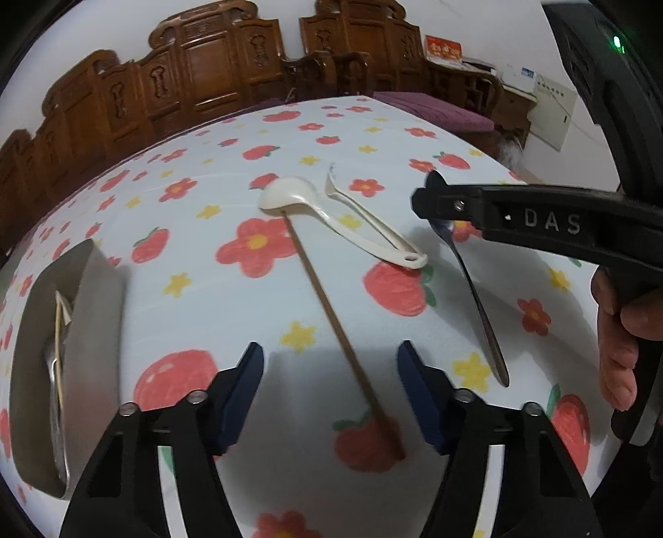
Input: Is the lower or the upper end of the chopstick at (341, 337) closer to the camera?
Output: Lower
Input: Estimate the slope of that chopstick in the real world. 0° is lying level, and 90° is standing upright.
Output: 0°
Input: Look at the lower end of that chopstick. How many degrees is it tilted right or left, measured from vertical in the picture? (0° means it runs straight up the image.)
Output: Right by 26°
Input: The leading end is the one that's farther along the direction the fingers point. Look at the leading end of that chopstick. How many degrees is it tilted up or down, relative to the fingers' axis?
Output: Up by 36°
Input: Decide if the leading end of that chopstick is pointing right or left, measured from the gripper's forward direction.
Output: Left
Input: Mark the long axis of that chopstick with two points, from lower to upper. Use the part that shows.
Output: (402, 459) and (283, 212)
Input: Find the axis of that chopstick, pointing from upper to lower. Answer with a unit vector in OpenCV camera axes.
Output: x=0.38, y=0.70, z=-0.60
